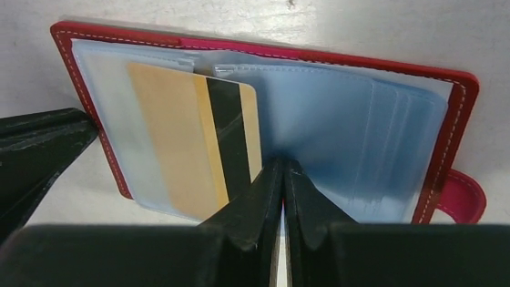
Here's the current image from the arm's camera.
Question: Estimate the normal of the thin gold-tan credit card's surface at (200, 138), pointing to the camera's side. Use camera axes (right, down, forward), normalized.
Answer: (-0.38, 0.59, -0.71)

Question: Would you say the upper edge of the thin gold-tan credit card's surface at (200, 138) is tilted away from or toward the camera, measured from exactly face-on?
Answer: toward the camera

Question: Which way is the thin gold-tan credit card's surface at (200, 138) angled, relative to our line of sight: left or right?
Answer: left

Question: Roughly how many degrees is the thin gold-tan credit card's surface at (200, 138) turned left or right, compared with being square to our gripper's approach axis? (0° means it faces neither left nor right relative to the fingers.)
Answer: left by 19°

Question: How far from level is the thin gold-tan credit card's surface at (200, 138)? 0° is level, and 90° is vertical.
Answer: 4°

